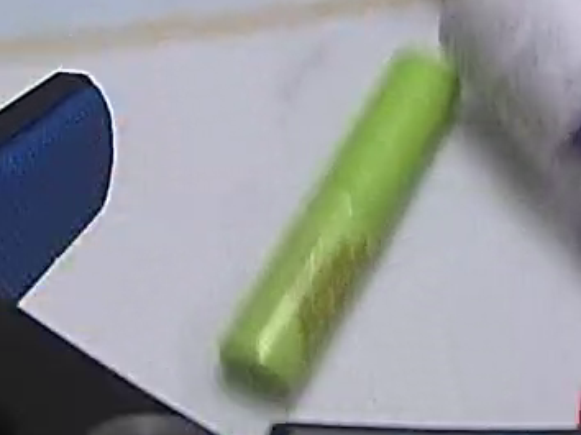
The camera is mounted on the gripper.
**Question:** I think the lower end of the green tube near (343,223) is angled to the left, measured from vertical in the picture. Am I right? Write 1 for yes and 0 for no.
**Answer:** 1

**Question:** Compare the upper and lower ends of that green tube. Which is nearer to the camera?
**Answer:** Lower.

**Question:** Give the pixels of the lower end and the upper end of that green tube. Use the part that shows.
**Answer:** (243,389) and (443,56)

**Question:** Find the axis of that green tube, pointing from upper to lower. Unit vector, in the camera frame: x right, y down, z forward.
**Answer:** x=-0.48, y=0.77, z=-0.42

